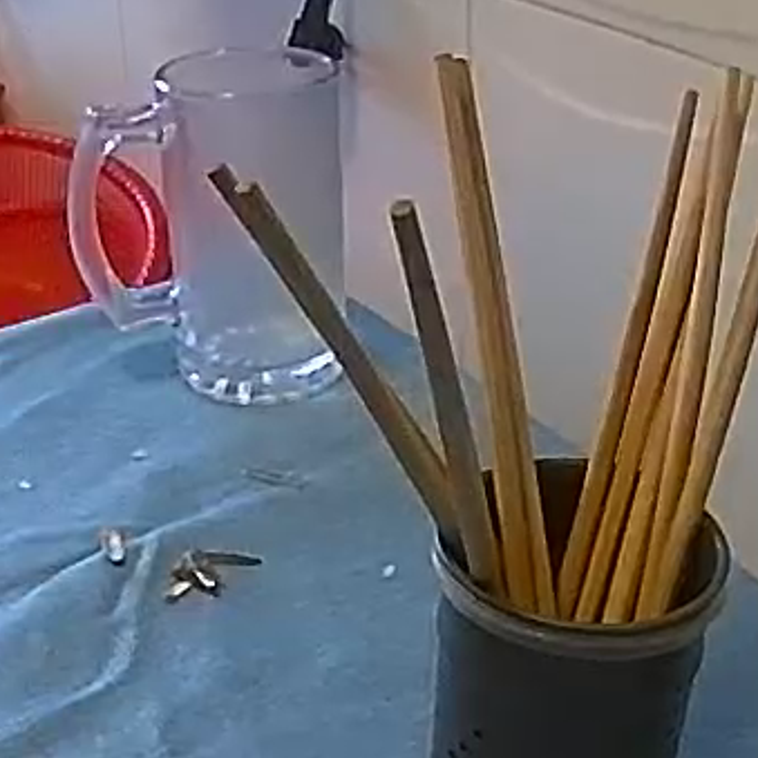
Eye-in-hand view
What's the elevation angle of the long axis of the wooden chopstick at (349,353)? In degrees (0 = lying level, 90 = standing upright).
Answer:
60 degrees
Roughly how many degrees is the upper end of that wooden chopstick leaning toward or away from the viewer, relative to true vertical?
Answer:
away from the viewer by 1 degree
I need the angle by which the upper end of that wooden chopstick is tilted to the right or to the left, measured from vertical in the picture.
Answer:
to the left by 33 degrees
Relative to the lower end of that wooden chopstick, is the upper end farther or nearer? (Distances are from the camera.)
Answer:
nearer
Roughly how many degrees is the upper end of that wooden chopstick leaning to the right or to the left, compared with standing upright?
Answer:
to the left by 30 degrees
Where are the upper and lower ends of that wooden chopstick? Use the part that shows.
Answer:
(223,163) and (471,545)
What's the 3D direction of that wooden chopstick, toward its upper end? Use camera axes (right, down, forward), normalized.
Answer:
[-0.49, -0.78, -0.40]
